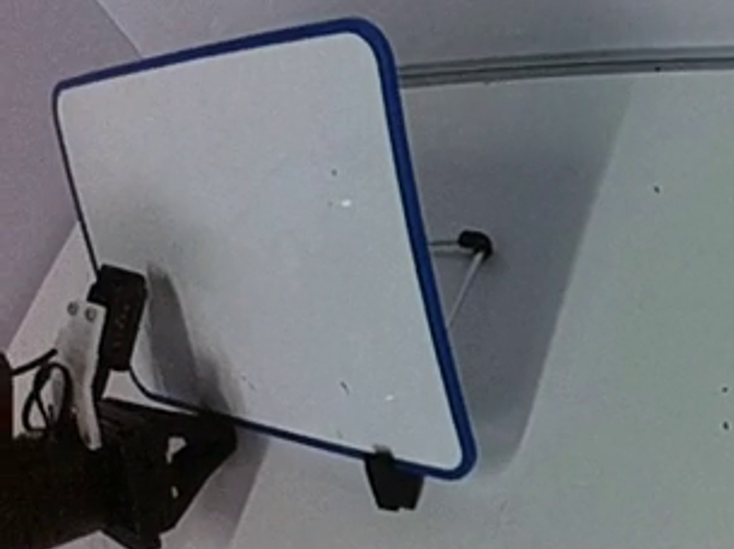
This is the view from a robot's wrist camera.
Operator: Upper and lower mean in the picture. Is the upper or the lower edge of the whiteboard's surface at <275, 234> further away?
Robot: lower
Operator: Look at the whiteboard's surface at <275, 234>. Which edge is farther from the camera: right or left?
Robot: left
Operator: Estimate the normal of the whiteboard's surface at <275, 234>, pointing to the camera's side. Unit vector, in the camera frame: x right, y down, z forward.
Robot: (-0.66, 0.40, -0.64)
